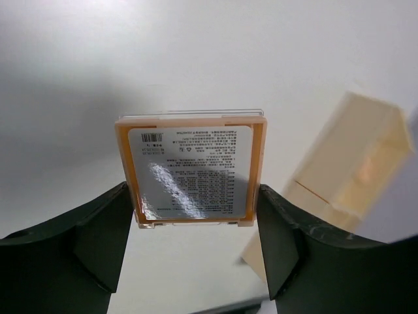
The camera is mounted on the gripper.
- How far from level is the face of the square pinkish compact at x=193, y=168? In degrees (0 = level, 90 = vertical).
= 33 deg
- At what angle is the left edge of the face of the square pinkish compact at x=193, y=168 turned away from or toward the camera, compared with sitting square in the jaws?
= toward the camera by 2 deg
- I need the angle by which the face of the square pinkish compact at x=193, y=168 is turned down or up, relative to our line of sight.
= down by 34 deg
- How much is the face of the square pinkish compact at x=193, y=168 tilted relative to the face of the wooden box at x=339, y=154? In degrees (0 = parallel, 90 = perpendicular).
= 64 deg
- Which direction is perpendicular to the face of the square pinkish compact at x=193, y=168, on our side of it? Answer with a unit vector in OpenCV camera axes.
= (0.04, 0.52, -0.85)
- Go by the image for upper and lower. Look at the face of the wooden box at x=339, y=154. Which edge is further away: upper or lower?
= the upper edge
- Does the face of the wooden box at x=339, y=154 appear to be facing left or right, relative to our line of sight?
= left
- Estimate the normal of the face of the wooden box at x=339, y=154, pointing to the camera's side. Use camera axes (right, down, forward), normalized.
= (-0.65, -0.27, -0.71)
